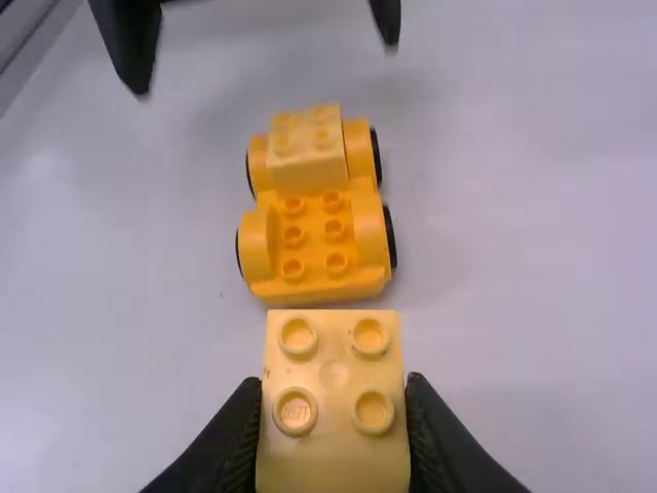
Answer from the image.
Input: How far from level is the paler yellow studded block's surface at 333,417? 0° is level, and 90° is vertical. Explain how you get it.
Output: Normal (right, down, forward): (-0.05, -0.51, -0.86)
Up: (-0.17, -0.59, -0.79)
Result: 9°
